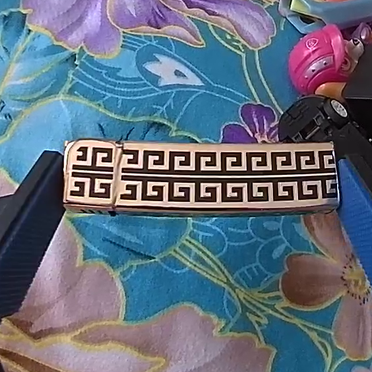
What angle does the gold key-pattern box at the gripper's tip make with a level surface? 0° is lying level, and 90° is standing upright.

7 degrees

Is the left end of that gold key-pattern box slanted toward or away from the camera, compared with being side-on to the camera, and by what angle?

5 degrees toward

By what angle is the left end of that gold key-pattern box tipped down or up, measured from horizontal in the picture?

0 degrees

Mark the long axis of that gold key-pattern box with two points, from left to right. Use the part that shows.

<62, 175> and <338, 175>

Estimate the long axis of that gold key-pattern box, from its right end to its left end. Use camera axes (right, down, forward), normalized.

x=-1.00, y=0.00, z=-0.04

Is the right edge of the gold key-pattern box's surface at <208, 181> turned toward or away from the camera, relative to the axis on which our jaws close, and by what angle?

3 degrees away

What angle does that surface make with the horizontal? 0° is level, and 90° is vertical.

8 degrees

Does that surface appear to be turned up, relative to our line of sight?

yes

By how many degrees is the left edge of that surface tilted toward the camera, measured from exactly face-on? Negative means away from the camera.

5

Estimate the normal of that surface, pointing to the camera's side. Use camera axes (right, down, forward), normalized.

x=0.04, y=-0.21, z=-0.98

